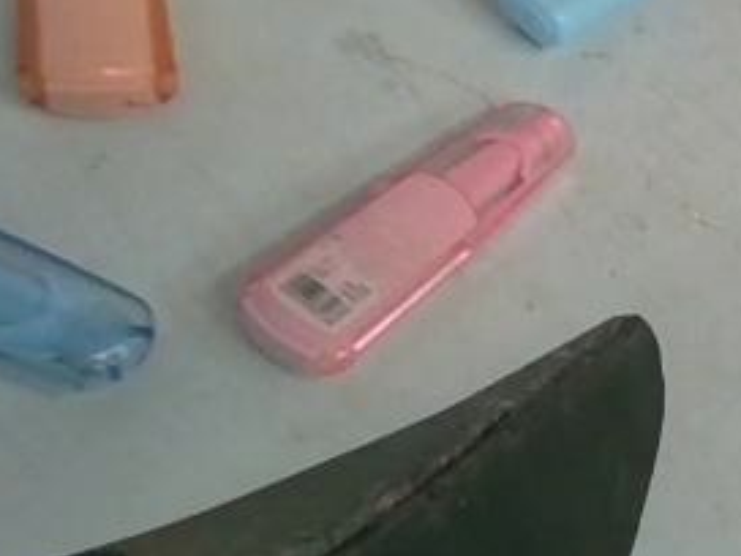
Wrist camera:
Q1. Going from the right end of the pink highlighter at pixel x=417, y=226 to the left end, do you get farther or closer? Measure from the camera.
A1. closer

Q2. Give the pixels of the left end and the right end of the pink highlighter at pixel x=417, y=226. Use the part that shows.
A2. x=265, y=354 and x=555, y=110

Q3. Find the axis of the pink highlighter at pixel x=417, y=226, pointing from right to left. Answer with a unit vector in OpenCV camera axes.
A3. [-0.65, 0.62, -0.43]

